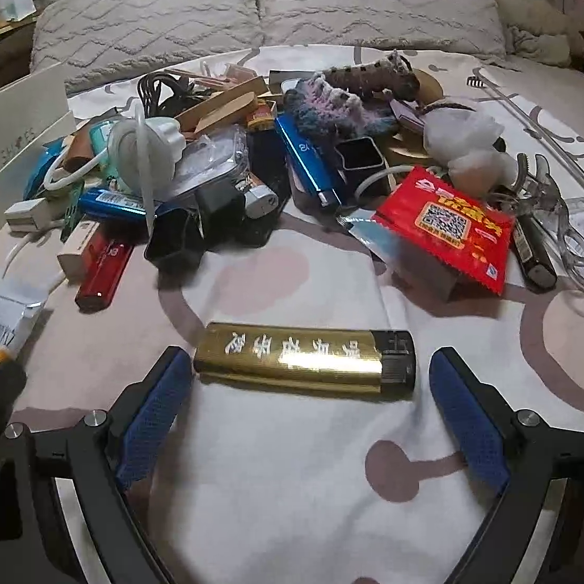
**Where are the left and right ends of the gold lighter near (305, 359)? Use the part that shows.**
(195, 344) and (415, 366)

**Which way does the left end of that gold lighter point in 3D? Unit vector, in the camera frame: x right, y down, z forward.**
[-0.97, -0.06, 0.24]

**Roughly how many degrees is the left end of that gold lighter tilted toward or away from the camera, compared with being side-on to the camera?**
Away by 12°

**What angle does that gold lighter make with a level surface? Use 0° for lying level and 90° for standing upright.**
2°

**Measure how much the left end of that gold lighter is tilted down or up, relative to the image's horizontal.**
Up by 6°

